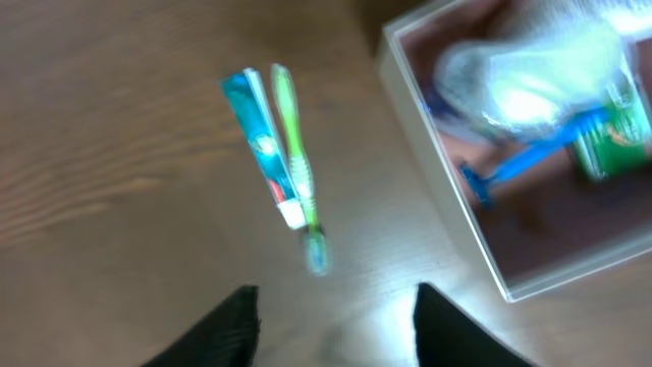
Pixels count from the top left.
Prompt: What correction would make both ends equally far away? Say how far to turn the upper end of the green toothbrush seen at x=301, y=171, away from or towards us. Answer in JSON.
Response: {"turn": "away", "degrees": 2}

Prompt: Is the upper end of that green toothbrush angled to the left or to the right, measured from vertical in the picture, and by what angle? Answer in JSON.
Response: {"direction": "left", "degrees": 12}

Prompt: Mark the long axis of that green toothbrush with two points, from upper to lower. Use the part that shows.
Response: x=278, y=63 and x=323, y=275

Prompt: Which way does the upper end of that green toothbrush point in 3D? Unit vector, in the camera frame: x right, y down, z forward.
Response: x=-0.20, y=-0.98, z=-0.08

